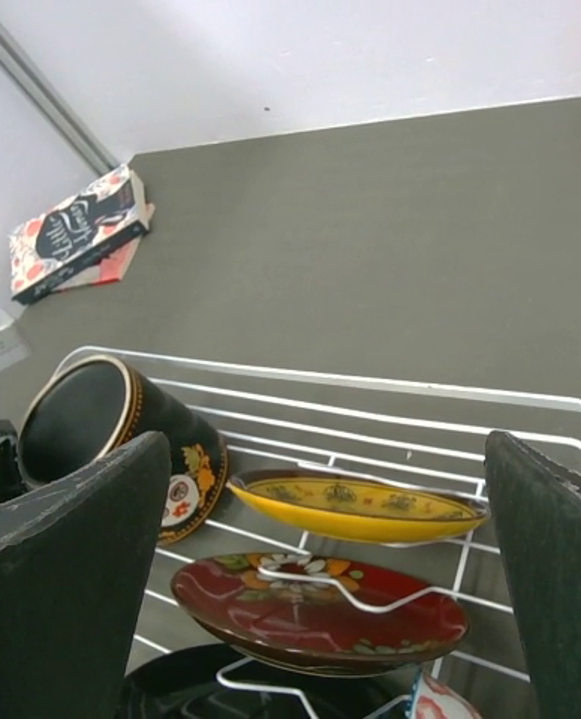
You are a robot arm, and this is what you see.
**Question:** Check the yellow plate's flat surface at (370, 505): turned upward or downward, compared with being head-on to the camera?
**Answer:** Up

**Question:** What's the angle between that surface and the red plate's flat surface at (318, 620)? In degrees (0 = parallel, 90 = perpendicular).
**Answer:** 11 degrees

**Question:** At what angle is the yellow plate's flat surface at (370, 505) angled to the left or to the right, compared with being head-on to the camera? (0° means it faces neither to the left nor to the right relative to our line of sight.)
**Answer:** Right by 4 degrees

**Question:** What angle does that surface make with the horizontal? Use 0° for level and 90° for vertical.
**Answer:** 53 degrees

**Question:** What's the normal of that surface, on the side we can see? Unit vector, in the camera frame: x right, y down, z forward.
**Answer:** x=0.00, y=-1.00, z=-0.08

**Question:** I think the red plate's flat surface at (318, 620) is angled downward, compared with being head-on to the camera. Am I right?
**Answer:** Nope

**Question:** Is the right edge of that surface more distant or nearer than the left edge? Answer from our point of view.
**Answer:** More distant

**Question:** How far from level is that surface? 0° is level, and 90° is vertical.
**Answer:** 64 degrees

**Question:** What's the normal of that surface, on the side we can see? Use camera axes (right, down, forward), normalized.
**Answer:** x=0.16, y=-0.99, z=0.04

